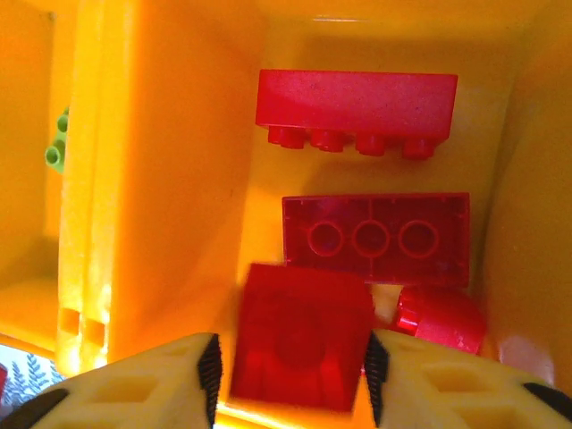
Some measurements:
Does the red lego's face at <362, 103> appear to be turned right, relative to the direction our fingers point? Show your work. Normal (right, down, forward): (-0.30, 0.09, -0.95)
Fingers: (0.00, -0.42, 0.91)
Result: No.
